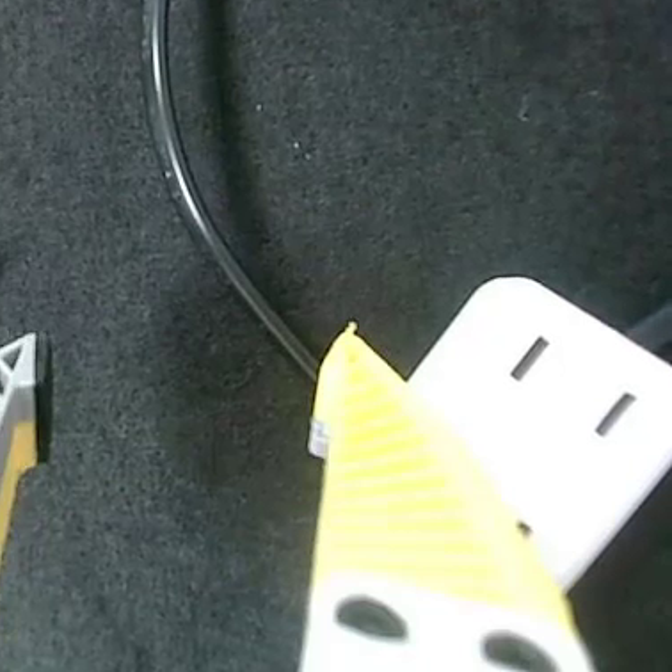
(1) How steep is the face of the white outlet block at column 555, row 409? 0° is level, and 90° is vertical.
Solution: 6 deg
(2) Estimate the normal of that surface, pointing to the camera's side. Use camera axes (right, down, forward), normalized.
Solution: x=-0.08, y=-0.06, z=-0.99
